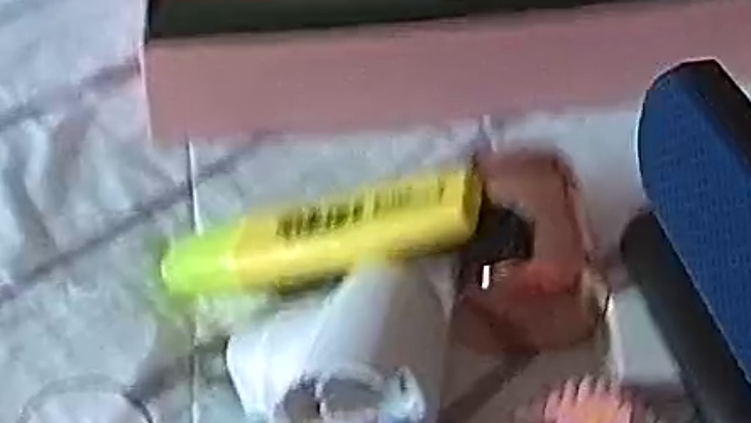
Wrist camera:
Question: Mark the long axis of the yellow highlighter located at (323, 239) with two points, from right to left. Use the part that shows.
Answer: (484, 197) and (160, 273)

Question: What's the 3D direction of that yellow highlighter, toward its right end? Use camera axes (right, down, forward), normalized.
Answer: [0.90, -0.22, -0.38]

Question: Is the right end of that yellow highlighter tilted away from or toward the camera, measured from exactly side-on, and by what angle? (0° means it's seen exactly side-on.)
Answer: 26 deg toward.

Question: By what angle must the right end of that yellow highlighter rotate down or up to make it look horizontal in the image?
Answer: Turn it 13 deg down.

